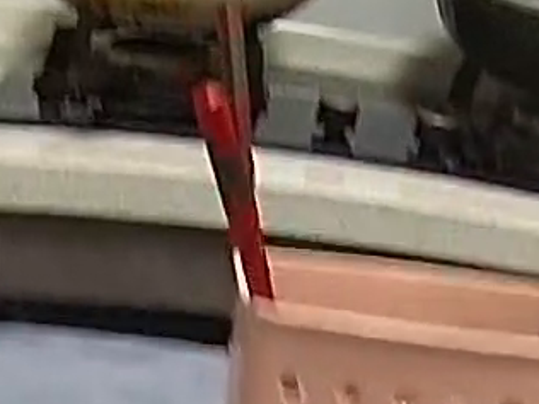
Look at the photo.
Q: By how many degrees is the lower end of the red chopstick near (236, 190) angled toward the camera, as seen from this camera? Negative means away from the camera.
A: -32
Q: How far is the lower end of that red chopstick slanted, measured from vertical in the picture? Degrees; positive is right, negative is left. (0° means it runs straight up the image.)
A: 14
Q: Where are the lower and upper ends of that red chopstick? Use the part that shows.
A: (263, 302) and (208, 79)
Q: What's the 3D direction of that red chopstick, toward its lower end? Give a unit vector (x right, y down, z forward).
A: x=0.18, y=0.82, z=0.54
